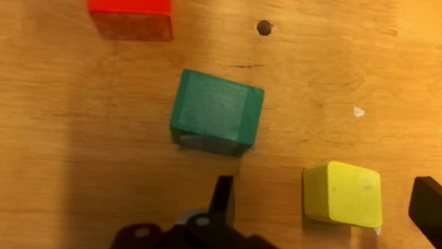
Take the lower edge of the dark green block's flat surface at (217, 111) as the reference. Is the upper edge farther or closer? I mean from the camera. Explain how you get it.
Normal (right, down, forward): (0.09, -0.15, -0.98)
Result: Farther
